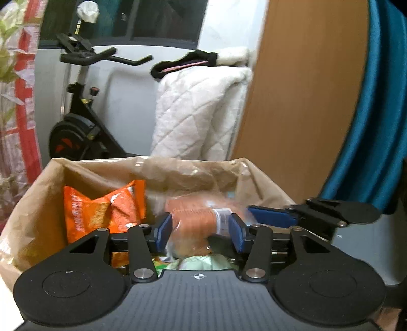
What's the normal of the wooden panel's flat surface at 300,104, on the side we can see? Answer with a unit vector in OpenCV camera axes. (-0.10, 0.42, -0.90)
